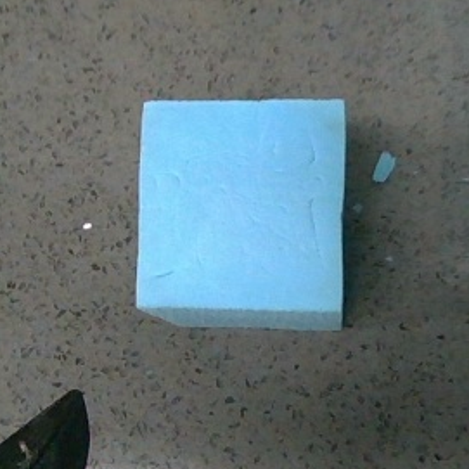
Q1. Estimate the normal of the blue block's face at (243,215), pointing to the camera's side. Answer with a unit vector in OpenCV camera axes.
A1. (-0.14, -0.22, -0.97)

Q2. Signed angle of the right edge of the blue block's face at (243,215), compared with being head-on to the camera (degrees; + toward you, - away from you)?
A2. 8

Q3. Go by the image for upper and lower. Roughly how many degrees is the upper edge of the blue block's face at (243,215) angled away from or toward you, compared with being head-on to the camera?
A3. away by 14°

